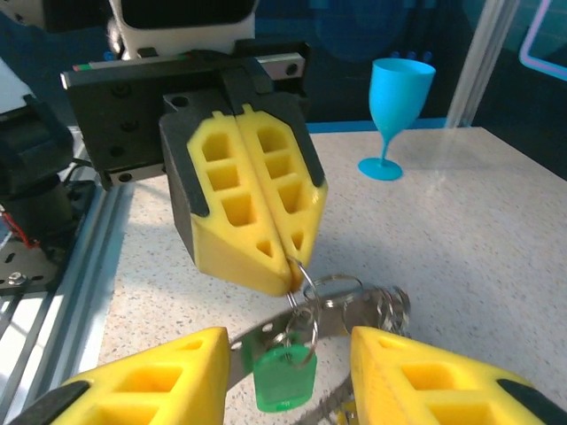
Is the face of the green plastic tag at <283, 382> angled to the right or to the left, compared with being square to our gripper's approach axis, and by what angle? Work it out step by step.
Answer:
Normal (right, down, forward): [0.26, 0.37, -0.89]
Fingers: [0.01, -0.43, 0.90]
Result: right by 16°
